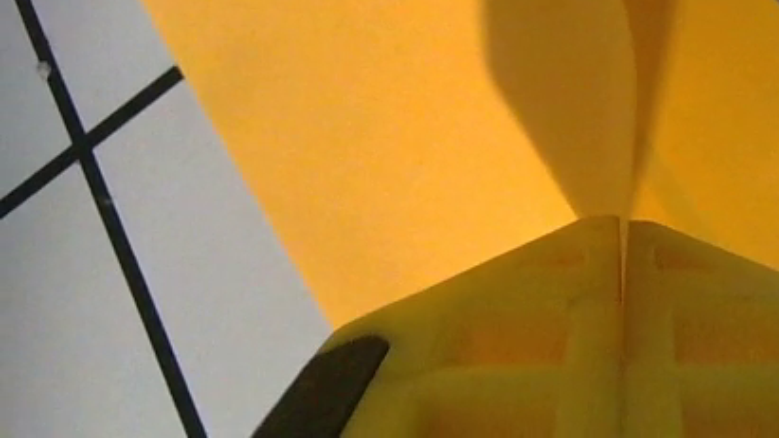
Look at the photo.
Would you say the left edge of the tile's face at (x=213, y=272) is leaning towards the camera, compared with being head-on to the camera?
No.
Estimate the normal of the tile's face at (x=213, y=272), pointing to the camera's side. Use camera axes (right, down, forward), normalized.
(-0.49, 0.08, -0.86)
